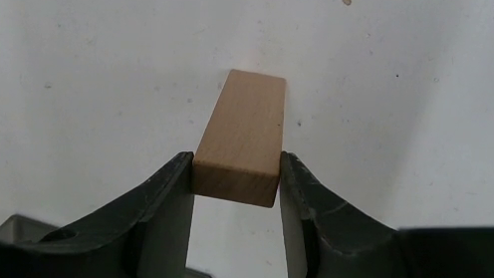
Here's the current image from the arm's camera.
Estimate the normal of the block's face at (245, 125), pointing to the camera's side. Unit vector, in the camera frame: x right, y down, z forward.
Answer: [0.11, -0.85, -0.51]
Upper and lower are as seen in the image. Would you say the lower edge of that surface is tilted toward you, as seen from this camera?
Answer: yep
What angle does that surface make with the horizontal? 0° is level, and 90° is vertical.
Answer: 90°
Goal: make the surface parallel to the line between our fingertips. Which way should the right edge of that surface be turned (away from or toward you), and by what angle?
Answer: turn it toward me by 7°
